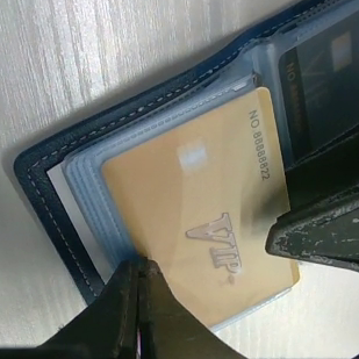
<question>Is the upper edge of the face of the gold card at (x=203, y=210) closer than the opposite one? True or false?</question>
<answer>true</answer>
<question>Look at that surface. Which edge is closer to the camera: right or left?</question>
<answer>left</answer>
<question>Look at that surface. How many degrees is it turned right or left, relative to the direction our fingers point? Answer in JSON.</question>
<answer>{"direction": "right", "degrees": 21}</answer>
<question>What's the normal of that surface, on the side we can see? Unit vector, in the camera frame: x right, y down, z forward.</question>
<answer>x=0.40, y=0.36, z=-0.84</answer>
